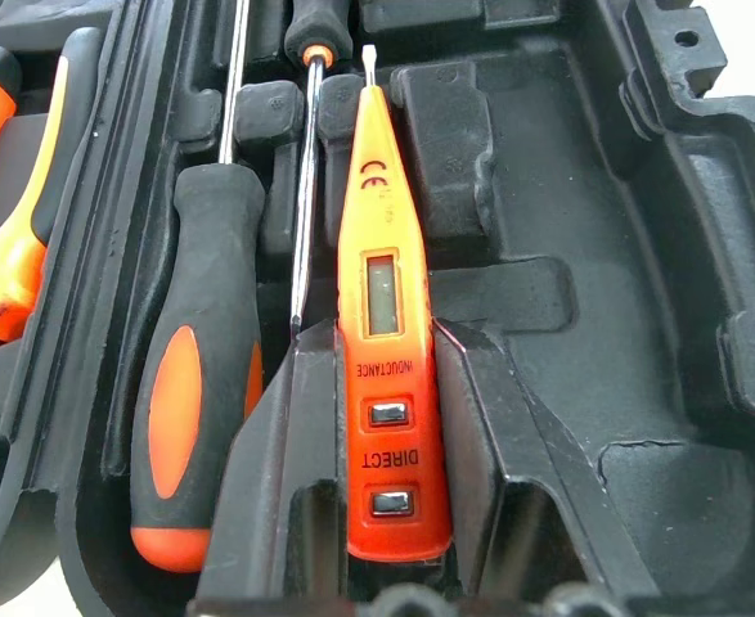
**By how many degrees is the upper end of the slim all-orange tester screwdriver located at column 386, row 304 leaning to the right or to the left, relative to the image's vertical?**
4° to the left.

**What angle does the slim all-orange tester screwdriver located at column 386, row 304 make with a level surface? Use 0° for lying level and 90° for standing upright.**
4°.

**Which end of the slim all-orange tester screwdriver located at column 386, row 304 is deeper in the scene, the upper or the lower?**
The upper end.

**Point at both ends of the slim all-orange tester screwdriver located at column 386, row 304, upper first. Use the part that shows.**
column 367, row 46 and column 404, row 562

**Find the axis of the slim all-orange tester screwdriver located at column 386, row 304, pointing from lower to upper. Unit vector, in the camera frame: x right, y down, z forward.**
[-0.05, -0.87, 0.49]

